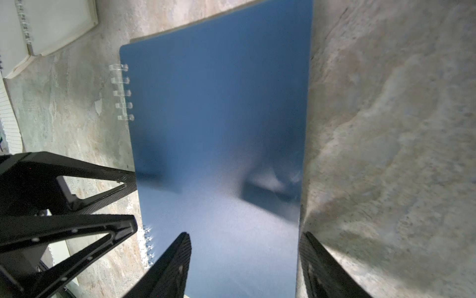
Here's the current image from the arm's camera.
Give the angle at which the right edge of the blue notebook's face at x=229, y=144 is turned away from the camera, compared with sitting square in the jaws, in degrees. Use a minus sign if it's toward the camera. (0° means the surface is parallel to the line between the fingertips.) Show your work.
Normal (right, down, forward): x=-0.45, y=0.23, z=-0.86
Line between the fingertips: x=1.00, y=0.01, z=-0.02
Result: -25
